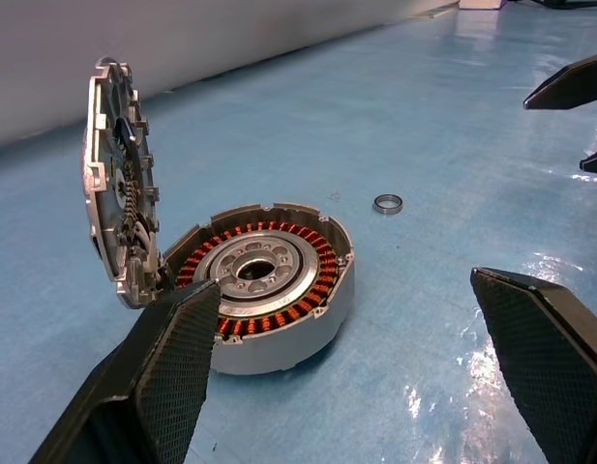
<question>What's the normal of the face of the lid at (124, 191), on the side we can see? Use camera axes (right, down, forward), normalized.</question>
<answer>(0.99, -0.10, 0.11)</answer>
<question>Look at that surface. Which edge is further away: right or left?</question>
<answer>The right edge.</answer>
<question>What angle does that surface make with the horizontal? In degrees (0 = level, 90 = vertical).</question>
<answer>87°.</answer>
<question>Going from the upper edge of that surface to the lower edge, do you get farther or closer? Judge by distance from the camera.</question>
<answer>Closer.</answer>
